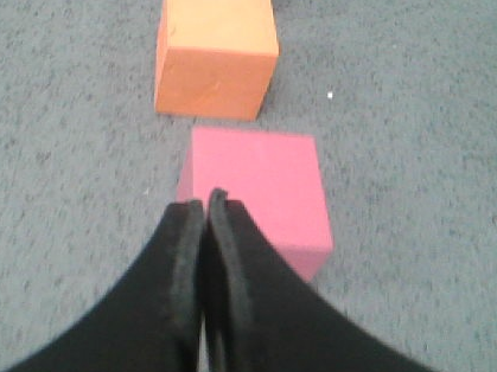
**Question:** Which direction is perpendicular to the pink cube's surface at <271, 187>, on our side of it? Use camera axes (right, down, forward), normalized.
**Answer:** x=0.20, y=-0.53, z=-0.83

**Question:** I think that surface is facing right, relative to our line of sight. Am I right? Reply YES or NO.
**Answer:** YES

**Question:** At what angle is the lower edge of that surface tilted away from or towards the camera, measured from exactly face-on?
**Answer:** towards by 33°

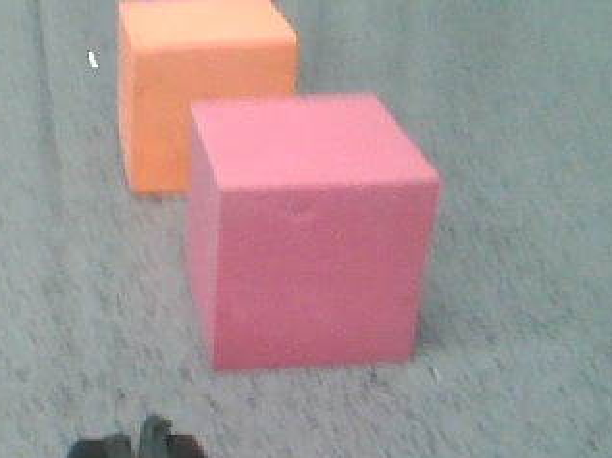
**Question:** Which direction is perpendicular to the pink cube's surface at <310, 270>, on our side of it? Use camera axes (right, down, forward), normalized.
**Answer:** x=0.19, y=0.48, z=-0.86

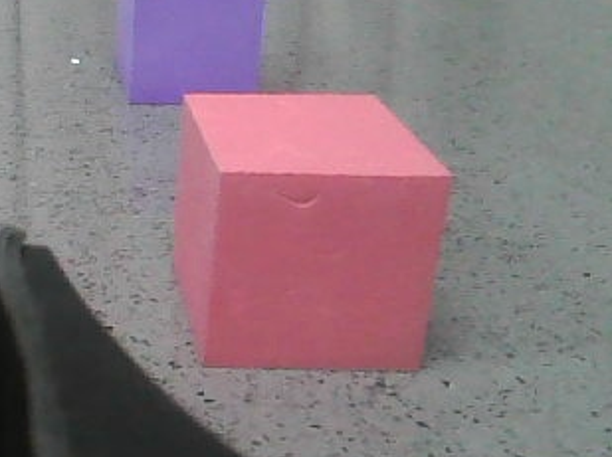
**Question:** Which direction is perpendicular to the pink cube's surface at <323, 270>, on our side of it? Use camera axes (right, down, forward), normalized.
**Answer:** x=0.21, y=0.47, z=-0.86

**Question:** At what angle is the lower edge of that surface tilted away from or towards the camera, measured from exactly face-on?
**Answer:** away by 31°

